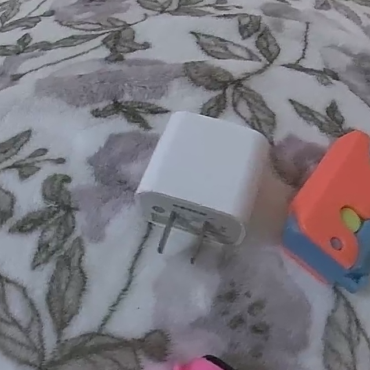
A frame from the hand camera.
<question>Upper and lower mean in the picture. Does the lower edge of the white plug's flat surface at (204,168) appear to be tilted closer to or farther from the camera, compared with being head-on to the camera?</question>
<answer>closer to the camera</answer>
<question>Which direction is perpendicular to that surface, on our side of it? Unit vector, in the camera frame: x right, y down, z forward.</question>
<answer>x=-0.02, y=-0.54, z=-0.84</answer>
